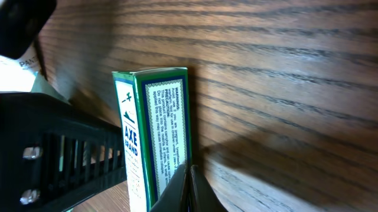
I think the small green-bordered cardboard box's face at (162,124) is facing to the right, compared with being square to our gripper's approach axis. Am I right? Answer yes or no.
Yes.

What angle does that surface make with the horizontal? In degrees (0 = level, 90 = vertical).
71 deg.

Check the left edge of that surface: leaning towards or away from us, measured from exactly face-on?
Towards.

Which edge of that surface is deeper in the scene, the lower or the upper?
Lower.

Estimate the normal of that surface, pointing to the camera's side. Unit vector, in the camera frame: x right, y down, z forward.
[0.56, 0.18, -0.81]

